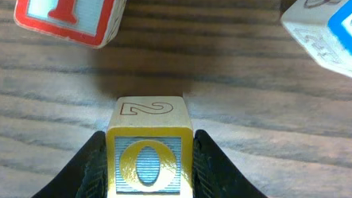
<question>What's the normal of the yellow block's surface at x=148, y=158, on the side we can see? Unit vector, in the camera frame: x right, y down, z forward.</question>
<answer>x=0.10, y=0.27, z=-0.96</answer>
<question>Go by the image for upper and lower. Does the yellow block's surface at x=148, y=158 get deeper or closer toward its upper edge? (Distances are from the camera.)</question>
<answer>Closer</answer>
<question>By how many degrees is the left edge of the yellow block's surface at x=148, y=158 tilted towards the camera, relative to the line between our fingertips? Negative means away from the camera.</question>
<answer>-1</answer>
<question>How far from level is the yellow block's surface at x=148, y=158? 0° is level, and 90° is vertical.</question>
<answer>4°</answer>
